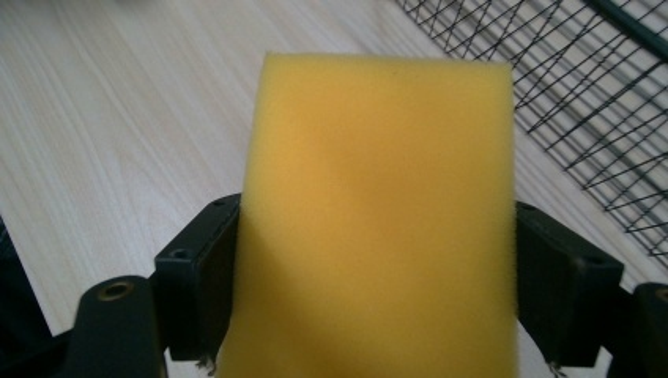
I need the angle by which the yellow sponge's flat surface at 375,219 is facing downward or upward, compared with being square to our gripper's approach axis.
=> Upward by 28 deg
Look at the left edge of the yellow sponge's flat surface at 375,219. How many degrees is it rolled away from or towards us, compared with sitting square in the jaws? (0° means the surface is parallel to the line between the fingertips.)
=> Away from us by 3 deg
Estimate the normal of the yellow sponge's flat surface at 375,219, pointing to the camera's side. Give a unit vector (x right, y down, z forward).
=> (-0.05, -0.17, -0.98)
